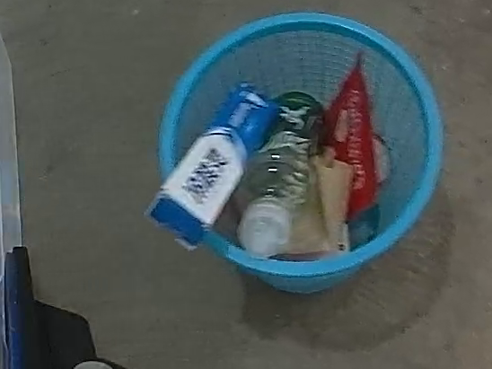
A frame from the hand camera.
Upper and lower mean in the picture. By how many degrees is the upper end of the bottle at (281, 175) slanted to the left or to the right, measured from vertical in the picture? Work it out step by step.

Ends: upper (307, 93); lower (251, 254)
Result: 19° right

